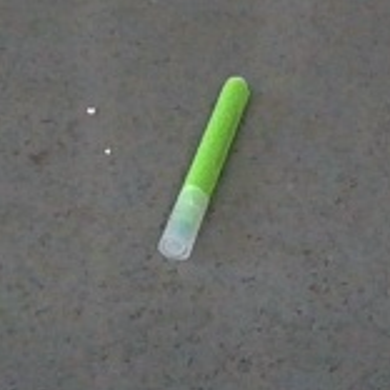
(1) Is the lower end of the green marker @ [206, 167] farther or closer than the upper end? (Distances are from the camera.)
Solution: closer
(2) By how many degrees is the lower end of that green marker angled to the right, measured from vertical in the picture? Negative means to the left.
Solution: -22
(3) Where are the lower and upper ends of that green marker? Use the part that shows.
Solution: [169, 257] and [242, 79]
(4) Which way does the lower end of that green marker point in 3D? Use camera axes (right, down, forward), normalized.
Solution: [-0.28, 0.67, -0.69]
